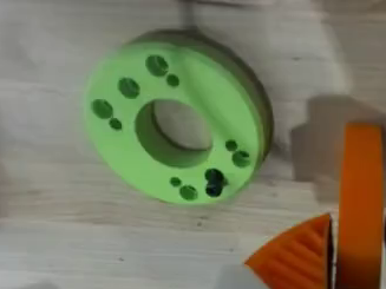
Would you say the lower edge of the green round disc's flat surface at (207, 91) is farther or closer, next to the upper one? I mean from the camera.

Farther

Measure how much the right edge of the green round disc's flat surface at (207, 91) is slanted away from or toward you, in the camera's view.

Toward me by 18 degrees

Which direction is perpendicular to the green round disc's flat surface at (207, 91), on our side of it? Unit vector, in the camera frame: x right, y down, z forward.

[-0.31, 0.44, -0.84]

